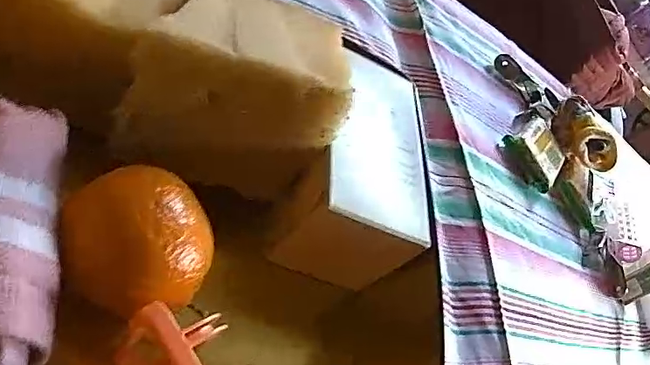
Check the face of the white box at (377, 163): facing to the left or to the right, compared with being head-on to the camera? Right.
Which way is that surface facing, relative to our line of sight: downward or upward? Up.
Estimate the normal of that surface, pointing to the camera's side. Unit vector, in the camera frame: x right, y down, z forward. (0.55, -0.49, -0.68)
